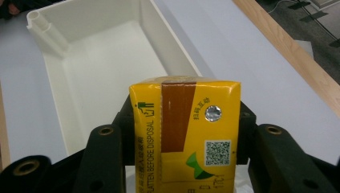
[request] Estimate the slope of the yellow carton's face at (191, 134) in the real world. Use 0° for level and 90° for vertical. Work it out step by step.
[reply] Normal (right, down, forward): (-0.01, 0.13, -0.99)
Up: (-0.01, -0.39, -0.92)
Result: 30°.
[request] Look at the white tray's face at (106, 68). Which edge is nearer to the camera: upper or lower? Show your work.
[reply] Normal (right, down, forward): (0.00, -0.37, -0.93)
Result: Lower.
